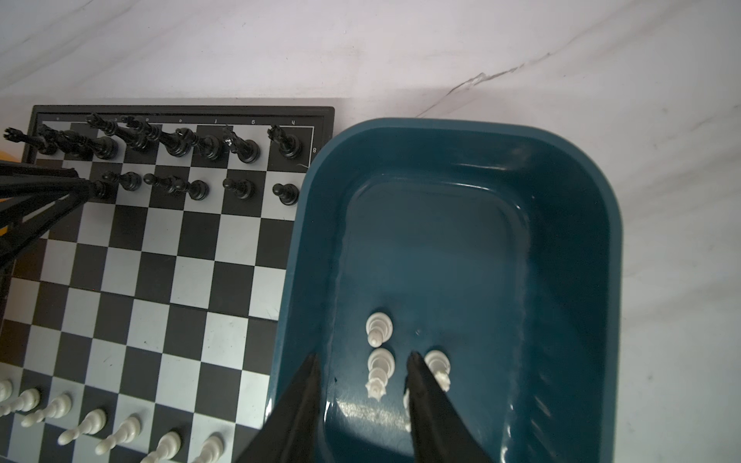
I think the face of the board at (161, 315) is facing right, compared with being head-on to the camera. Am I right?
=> No
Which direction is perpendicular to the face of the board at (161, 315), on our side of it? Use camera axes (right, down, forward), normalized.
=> (-0.14, -0.07, -0.99)
